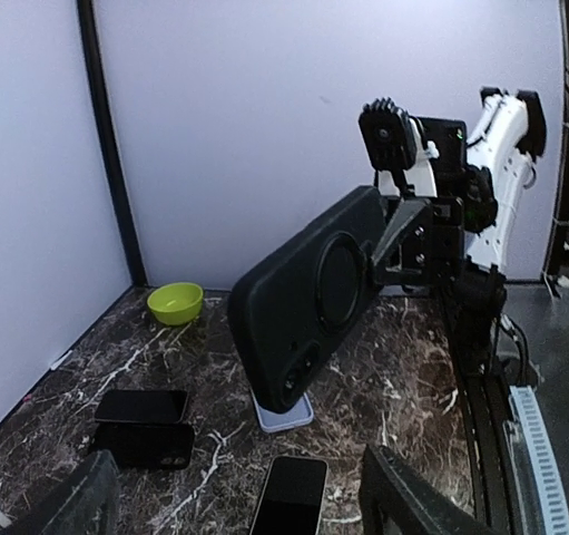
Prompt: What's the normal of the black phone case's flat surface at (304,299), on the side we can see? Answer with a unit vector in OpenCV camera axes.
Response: [0.79, 0.05, -0.61]

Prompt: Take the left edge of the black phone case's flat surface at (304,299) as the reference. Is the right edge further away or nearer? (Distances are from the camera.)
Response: Further away

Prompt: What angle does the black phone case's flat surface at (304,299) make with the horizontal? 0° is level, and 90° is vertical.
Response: 80 degrees

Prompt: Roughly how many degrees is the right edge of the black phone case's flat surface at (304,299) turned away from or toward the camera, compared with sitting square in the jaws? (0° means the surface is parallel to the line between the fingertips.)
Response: Away by 45 degrees

